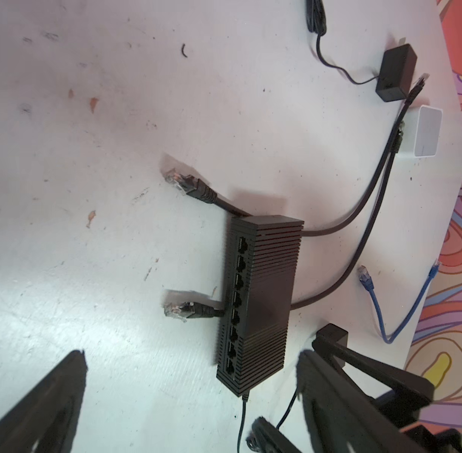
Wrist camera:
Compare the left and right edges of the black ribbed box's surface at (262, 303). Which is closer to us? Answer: the left edge
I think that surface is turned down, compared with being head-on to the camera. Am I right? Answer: yes
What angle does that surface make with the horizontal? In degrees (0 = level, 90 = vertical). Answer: 2 degrees
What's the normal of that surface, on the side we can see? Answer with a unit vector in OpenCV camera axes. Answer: [0.68, 0.19, -0.71]
